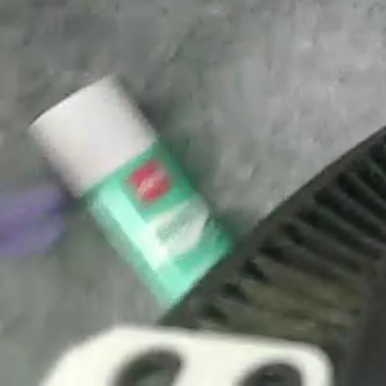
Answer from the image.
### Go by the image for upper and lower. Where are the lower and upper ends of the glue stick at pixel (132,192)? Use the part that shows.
(199,283) and (65,98)

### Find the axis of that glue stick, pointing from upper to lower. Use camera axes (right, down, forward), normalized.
x=0.58, y=0.82, z=-0.02

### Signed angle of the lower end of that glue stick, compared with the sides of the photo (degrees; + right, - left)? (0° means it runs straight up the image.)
36

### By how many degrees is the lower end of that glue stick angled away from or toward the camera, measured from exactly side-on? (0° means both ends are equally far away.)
4° toward

